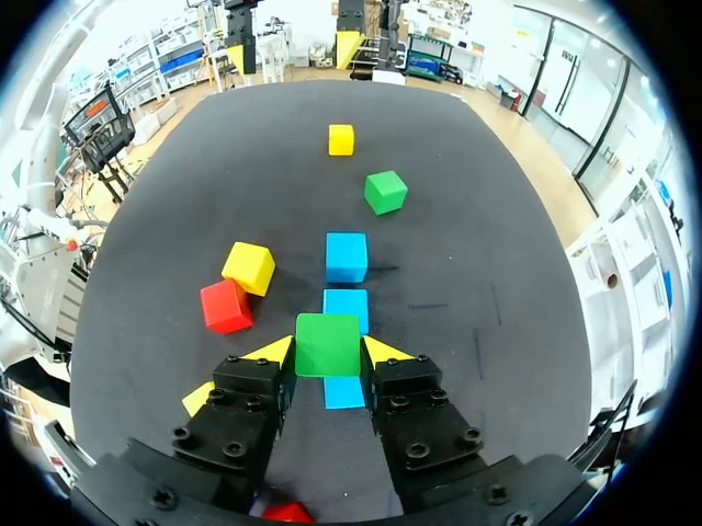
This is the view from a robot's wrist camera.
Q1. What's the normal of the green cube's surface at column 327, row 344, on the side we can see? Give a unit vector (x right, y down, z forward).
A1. (0.09, -0.45, -0.89)

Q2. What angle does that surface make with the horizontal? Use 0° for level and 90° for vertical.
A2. 1°

